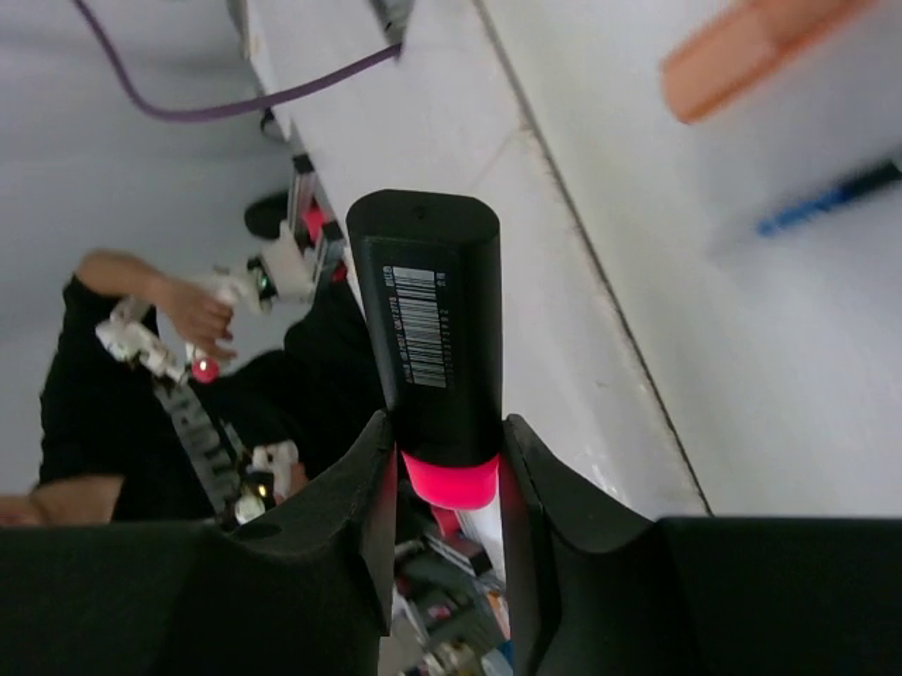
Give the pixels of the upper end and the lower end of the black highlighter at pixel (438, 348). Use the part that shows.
(417, 185) and (459, 511)
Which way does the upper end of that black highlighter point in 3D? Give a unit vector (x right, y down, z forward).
x=-0.07, y=-0.69, z=-0.72
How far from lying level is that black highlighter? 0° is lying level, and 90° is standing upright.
4°
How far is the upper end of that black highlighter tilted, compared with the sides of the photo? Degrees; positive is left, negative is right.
7
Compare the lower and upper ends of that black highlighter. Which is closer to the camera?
Upper
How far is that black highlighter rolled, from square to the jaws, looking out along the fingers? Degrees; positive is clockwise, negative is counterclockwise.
-3
